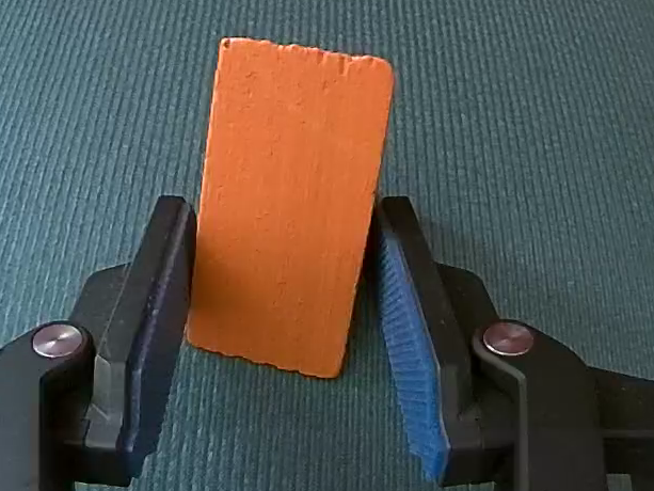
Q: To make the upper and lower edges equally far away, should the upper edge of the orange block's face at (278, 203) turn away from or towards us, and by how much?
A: turn it away from us by 17°
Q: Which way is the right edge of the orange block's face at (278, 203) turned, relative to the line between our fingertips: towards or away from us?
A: towards us
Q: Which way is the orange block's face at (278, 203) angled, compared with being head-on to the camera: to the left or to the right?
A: to the left
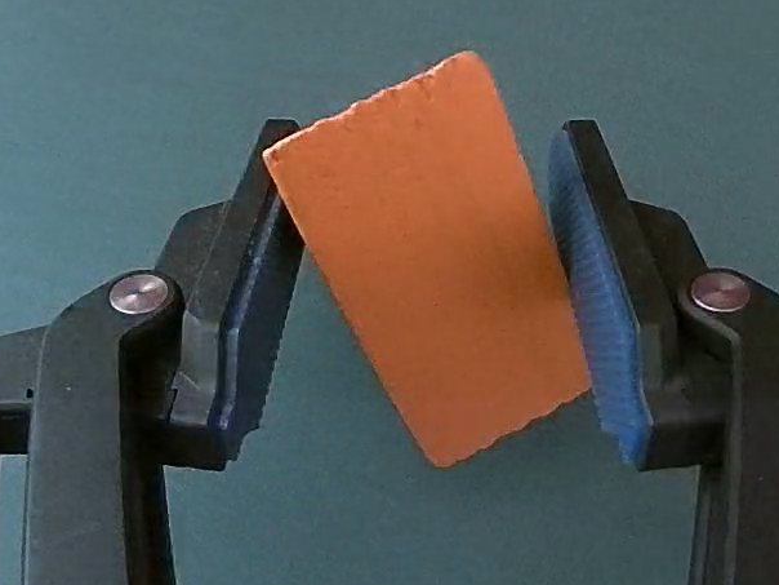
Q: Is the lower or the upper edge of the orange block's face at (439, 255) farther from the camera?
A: the lower edge
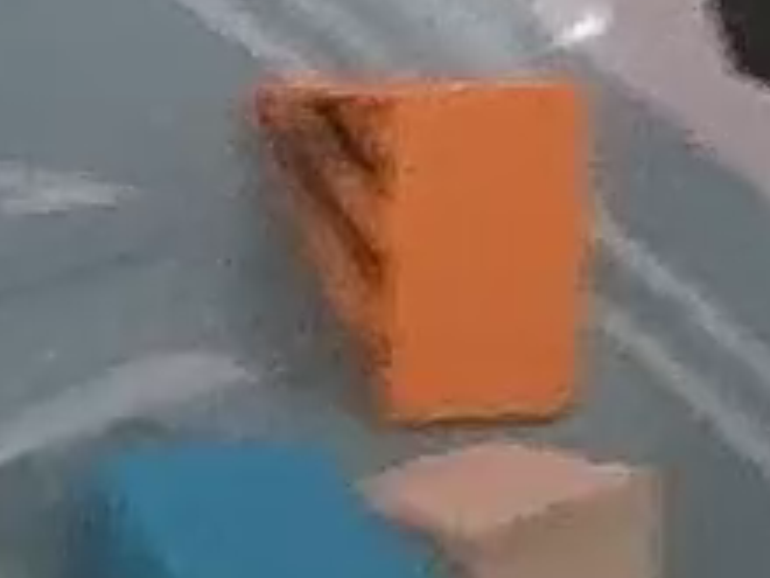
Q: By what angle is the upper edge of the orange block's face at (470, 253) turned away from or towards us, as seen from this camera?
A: towards us by 6°
